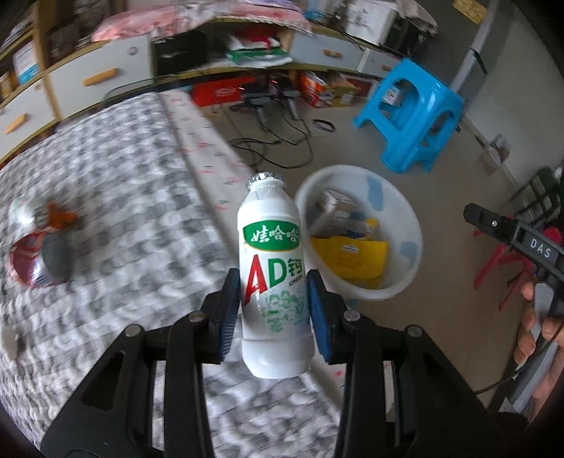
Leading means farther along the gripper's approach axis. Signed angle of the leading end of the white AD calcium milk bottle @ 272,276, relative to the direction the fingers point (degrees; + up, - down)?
53
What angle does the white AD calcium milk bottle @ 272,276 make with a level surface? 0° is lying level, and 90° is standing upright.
8 degrees
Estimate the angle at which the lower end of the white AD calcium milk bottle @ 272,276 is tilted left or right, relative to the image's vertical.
Right by 4 degrees
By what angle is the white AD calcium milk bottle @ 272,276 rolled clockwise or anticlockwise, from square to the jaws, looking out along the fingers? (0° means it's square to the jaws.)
Anticlockwise by 6 degrees
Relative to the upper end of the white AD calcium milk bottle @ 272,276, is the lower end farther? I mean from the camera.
Nope
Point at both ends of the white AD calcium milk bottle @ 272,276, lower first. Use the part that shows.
280,378 and 264,172
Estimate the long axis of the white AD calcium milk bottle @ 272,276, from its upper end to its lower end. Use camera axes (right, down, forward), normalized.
(0.09, 0.94, -0.33)
